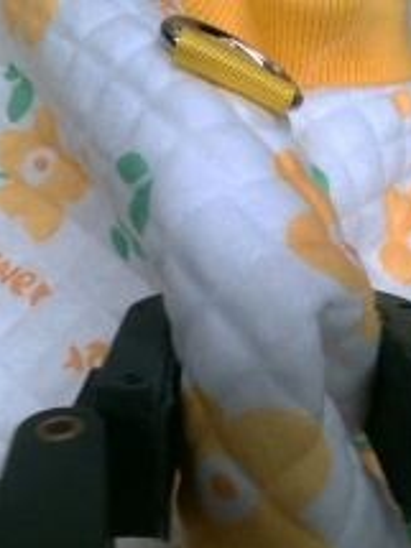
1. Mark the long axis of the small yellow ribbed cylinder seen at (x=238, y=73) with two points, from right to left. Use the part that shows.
(x=296, y=104) and (x=177, y=40)
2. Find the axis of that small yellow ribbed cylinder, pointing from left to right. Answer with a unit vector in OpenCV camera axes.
[0.89, 0.44, 0.08]
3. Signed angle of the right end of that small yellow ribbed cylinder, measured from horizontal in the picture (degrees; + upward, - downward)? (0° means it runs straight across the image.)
-28
